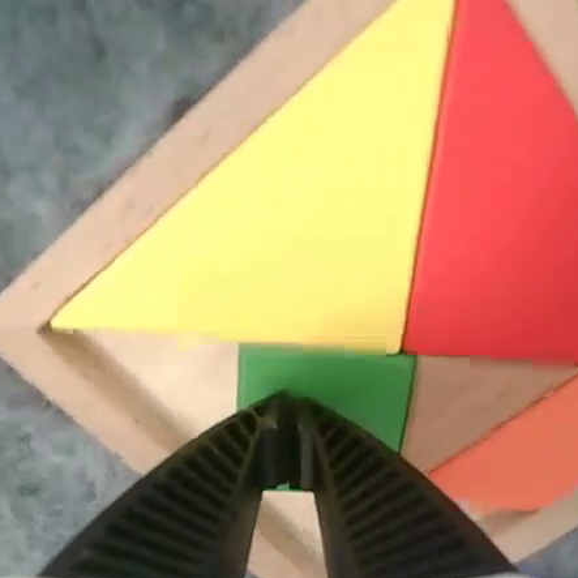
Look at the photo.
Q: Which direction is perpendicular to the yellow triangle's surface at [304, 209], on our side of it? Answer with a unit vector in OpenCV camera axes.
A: x=-0.07, y=0.32, z=-0.94
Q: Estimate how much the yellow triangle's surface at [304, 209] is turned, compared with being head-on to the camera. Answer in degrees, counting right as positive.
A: -3
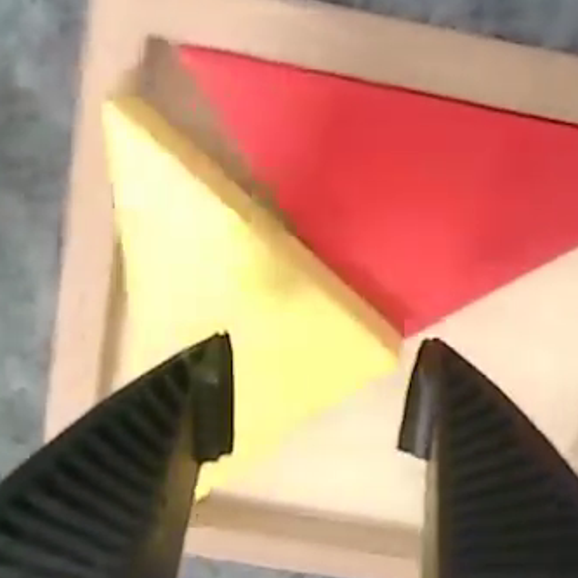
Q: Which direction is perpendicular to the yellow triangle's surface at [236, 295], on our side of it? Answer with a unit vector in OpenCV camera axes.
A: x=-0.16, y=0.51, z=-0.84
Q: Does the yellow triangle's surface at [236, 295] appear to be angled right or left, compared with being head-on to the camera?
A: Left.
